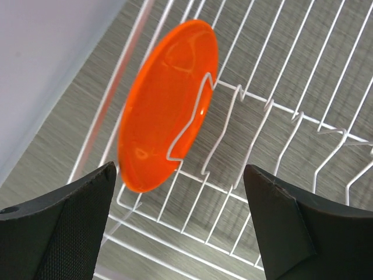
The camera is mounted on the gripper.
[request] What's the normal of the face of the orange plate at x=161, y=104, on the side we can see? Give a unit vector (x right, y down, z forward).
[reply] [0.84, 0.40, -0.37]
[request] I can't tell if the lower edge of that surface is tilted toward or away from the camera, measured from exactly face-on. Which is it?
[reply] away
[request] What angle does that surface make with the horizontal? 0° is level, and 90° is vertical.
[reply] 72 degrees
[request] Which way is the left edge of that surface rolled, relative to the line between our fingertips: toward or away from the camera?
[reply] toward
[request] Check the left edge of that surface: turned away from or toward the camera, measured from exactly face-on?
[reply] toward
